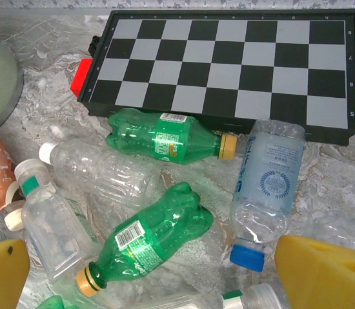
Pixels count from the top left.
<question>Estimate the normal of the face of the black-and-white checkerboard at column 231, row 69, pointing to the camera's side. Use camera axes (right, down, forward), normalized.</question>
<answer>(-0.10, -0.37, -0.93)</answer>
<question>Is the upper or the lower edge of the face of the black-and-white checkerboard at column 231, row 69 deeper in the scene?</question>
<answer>The upper edge.</answer>
